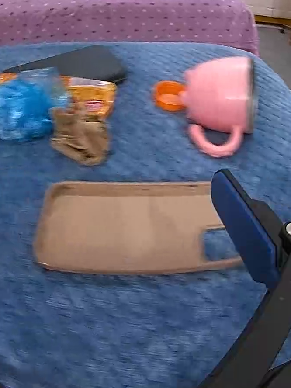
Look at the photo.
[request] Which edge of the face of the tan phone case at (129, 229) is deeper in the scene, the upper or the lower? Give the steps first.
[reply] Normal (right, down, forward): (0.10, -0.59, -0.80)
Result: the upper edge
